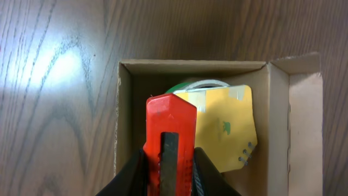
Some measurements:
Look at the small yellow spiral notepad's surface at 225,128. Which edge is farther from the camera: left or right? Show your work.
Normal (right, down, forward): [0.26, 0.00, -0.96]
Result: Right
